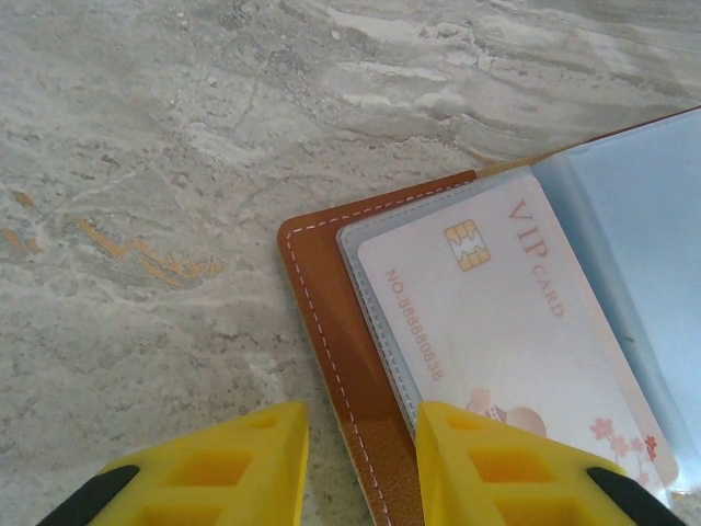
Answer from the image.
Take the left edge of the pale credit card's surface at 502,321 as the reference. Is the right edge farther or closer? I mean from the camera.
Farther.

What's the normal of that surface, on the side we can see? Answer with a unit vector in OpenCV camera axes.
x=0.15, y=-0.17, z=-0.97

